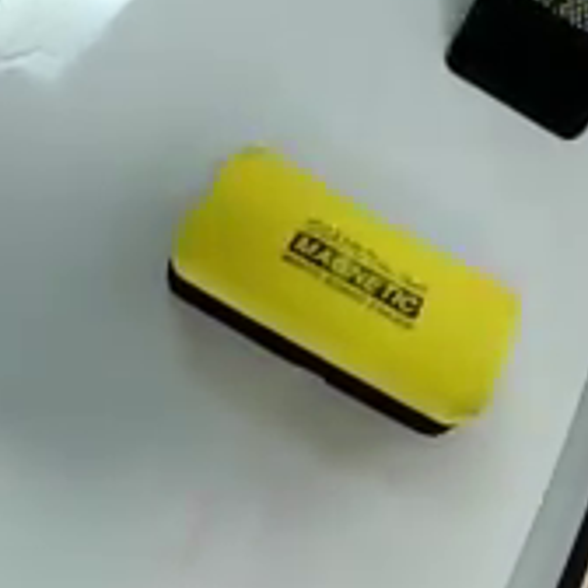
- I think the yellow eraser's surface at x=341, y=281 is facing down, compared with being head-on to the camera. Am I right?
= no
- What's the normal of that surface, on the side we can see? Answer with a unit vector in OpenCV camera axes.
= x=0.18, y=-0.37, z=-0.91
